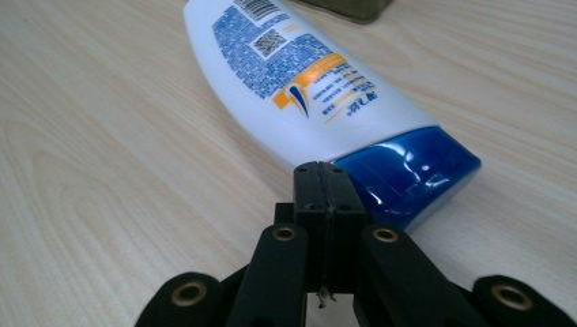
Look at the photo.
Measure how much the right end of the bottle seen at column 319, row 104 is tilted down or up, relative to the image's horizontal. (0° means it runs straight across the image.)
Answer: Down by 37 degrees.
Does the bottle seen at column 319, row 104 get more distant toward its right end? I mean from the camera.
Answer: No.
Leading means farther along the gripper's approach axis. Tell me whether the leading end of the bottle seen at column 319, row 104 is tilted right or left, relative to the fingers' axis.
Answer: Left.
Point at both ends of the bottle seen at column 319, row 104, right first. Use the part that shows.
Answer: column 447, row 202 and column 187, row 3
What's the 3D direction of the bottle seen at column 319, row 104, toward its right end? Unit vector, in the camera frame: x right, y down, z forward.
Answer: (0.70, 0.63, -0.34)
